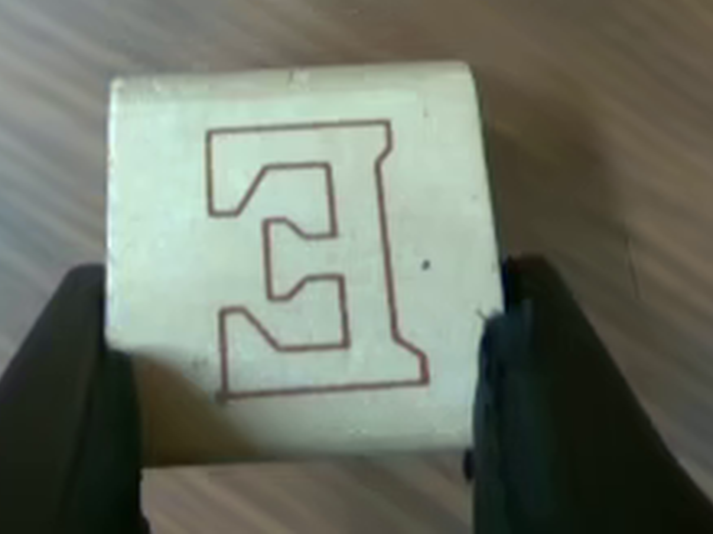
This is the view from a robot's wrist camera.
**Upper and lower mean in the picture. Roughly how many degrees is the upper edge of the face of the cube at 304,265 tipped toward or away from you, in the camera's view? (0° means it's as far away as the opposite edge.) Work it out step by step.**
Normal (right, down, forward): x=-0.01, y=-0.05, z=-1.00
Result: 3° away from me.

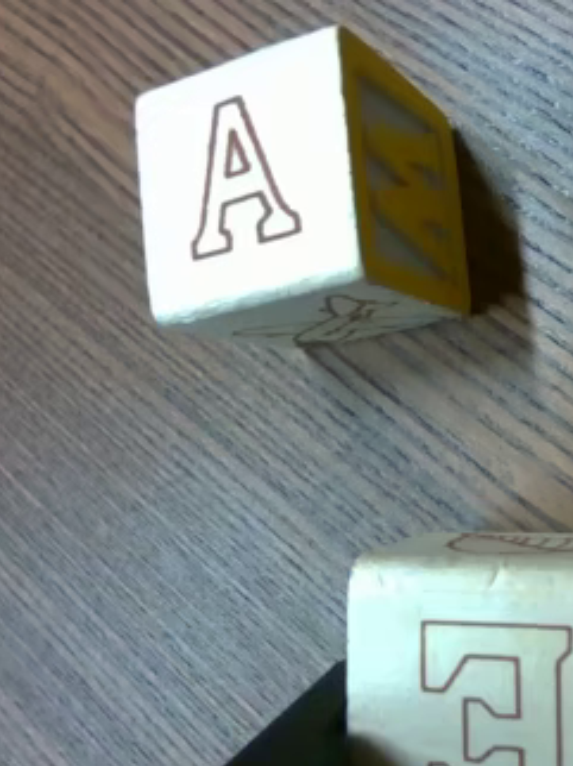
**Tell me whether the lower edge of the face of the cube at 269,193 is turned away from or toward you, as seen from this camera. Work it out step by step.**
Normal (right, down, forward): x=-0.60, y=-0.07, z=-0.80
Result: Toward me.

